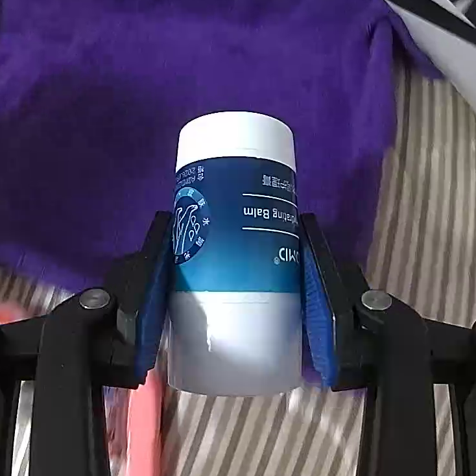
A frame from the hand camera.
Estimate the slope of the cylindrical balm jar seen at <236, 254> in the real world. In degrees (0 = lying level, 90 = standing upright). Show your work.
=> Ends: lower <236, 395>; upper <237, 111>
Axis, upper to lower (right, down, forward): [0.00, 0.98, -0.20]
Up: [-0.08, -0.27, -0.96]
Result: 4°
